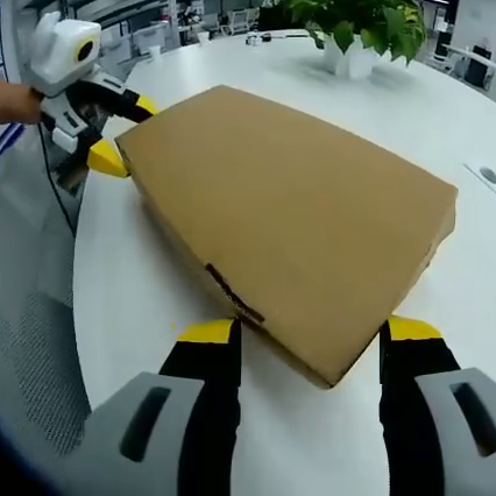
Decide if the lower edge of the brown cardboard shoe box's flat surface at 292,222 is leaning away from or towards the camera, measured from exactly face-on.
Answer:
Towards.
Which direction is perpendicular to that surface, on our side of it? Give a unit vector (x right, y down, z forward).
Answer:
[-0.19, -0.53, -0.82]
